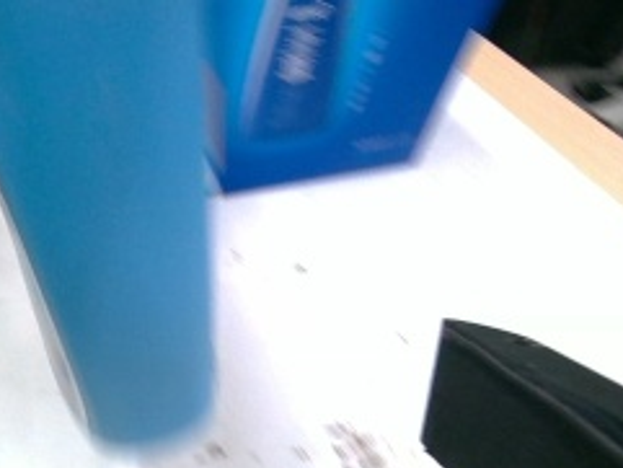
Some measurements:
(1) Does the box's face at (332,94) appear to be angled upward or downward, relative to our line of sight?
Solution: down
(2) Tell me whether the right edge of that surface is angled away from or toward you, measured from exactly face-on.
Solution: away
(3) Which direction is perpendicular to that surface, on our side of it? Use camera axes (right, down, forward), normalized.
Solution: [0.40, 0.69, -0.60]
